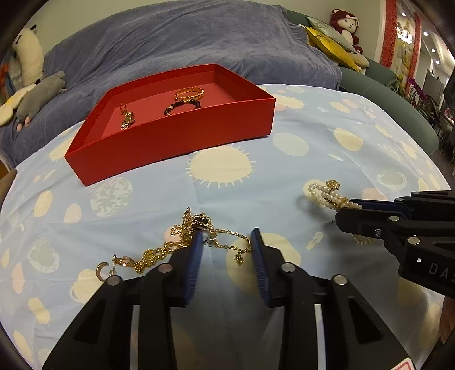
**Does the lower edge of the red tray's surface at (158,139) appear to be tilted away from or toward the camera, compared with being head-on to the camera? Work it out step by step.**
Normal (right, down, forward): [0.34, 0.72, -0.60]
Result: away

